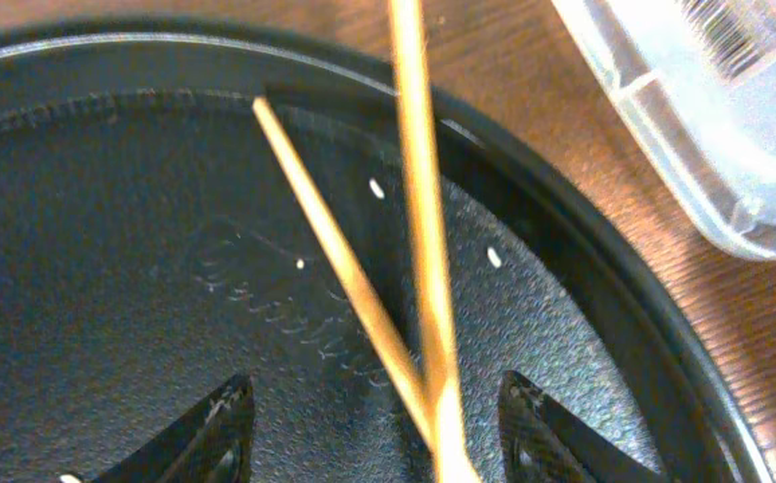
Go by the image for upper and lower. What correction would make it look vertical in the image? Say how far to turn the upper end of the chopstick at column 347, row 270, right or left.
turn it 28 deg right
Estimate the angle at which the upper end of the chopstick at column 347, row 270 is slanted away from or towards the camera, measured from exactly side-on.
11 deg away
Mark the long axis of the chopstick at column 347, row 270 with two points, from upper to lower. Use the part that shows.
column 257, row 98 and column 440, row 444
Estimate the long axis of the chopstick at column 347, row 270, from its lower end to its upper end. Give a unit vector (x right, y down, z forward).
x=-0.48, y=-0.86, z=0.17
